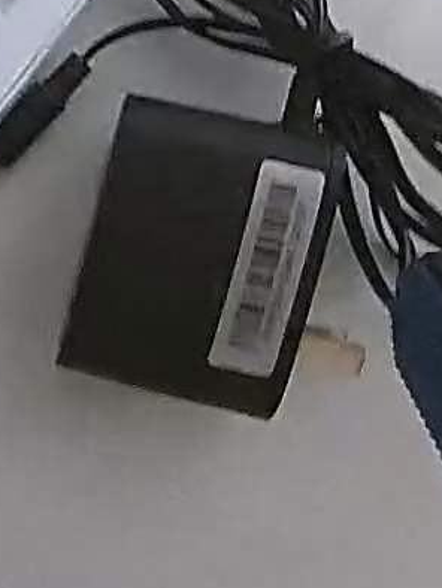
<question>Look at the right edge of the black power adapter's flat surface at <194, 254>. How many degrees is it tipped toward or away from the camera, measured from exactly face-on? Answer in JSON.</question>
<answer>{"direction": "away", "degrees": 3}</answer>
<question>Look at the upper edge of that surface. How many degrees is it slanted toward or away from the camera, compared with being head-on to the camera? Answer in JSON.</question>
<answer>{"direction": "toward", "degrees": 6}</answer>
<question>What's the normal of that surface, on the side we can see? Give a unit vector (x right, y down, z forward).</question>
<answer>[0.09, 0.15, -0.99]</answer>
